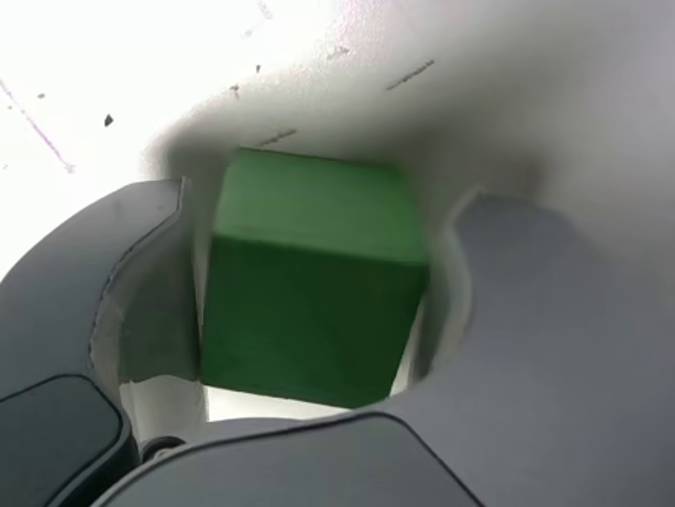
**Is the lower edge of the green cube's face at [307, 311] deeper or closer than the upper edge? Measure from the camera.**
Deeper

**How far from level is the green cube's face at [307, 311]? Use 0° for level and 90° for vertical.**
7 deg

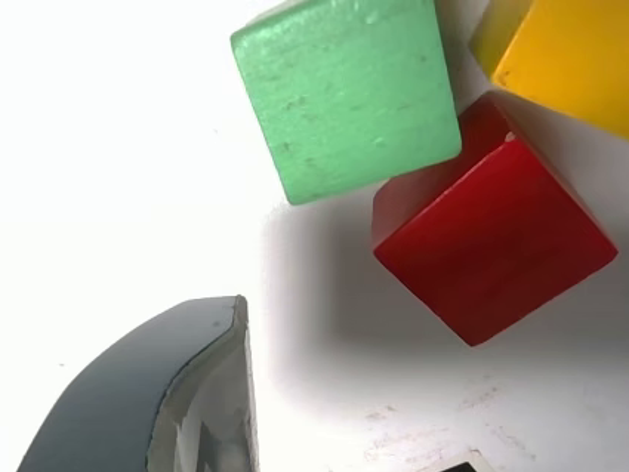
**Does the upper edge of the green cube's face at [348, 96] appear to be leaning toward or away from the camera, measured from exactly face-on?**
Toward the camera

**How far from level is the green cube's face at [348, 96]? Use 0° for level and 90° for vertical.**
2 deg

